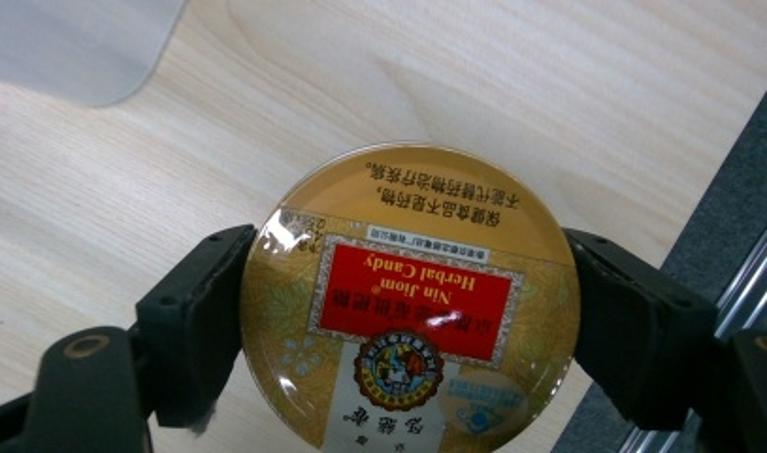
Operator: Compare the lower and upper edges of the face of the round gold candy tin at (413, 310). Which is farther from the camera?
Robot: Lower
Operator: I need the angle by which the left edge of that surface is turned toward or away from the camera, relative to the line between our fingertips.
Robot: 0 degrees
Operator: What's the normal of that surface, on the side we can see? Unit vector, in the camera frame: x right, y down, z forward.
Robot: x=0.05, y=0.12, z=-0.99
